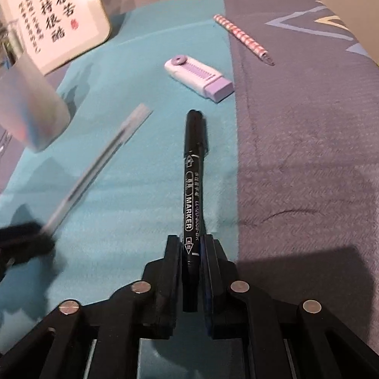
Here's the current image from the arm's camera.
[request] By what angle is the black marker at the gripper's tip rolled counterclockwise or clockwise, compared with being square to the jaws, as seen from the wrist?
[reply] CW by 2°
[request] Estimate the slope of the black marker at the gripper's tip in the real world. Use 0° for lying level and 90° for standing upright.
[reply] 1°
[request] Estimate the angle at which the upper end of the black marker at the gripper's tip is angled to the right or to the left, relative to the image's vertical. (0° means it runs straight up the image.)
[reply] right by 1°
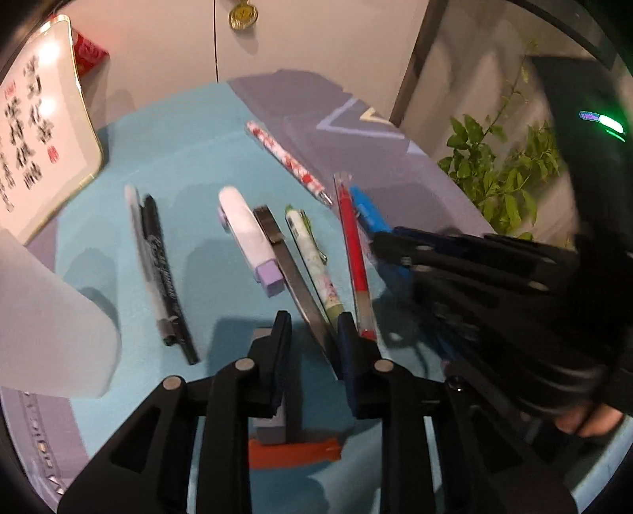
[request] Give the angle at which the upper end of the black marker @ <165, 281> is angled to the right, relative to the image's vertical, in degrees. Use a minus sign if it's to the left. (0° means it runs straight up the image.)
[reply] -15
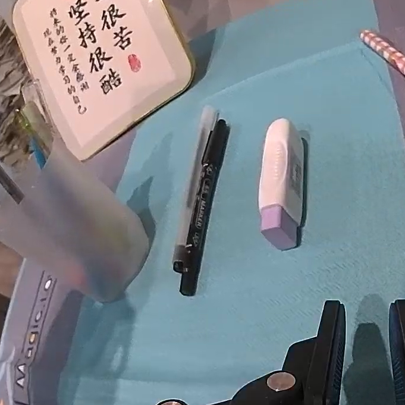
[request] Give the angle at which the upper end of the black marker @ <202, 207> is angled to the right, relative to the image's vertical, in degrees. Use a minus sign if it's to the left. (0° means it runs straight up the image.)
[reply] 11
